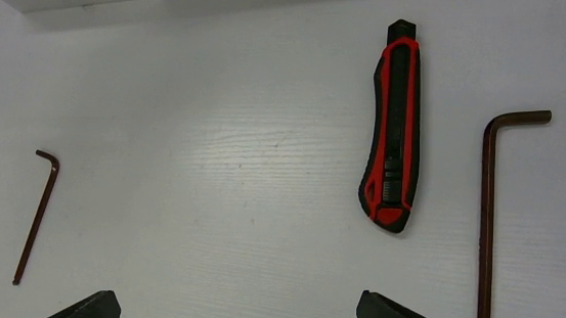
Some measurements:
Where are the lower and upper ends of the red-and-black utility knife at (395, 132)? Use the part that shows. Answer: (388, 232) and (402, 19)
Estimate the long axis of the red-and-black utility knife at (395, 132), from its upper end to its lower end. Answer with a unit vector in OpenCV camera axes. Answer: (-0.07, 0.96, -0.27)
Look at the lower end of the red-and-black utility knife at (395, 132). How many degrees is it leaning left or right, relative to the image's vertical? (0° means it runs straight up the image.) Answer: Left by 4°
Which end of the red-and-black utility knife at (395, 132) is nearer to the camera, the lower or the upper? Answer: The lower end
